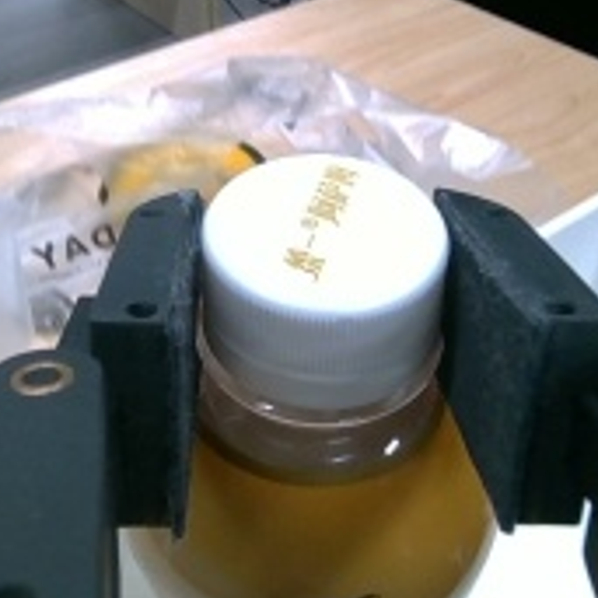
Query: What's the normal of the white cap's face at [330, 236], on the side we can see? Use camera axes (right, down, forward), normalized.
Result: x=0.07, y=-0.70, z=-0.71
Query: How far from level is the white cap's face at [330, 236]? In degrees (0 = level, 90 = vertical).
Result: 1 degree.
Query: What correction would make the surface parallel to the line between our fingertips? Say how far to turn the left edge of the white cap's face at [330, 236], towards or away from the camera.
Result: Turn it 1 degree away from the camera.
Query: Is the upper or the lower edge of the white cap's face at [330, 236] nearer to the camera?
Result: The lower edge.
